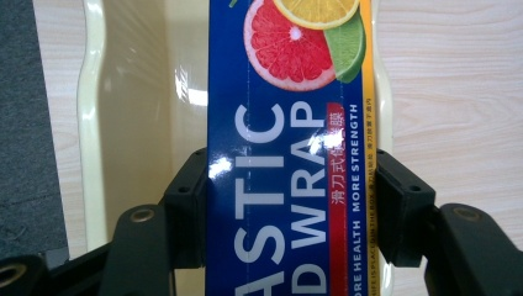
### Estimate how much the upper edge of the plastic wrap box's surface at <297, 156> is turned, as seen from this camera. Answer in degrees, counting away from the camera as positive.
2

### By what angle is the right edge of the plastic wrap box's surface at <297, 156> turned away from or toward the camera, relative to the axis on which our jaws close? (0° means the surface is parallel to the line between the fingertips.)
2 deg away from the camera

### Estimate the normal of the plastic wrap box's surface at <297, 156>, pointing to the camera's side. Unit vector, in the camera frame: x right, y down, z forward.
(0.03, -0.07, -1.00)

